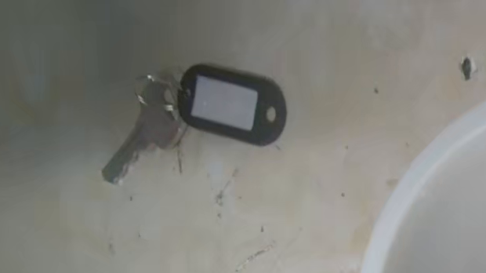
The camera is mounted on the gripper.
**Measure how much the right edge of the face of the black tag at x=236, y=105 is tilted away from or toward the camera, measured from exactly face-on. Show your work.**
Normal (right, down, forward): x=-0.70, y=-0.25, z=-0.67
Result: Toward by 47°

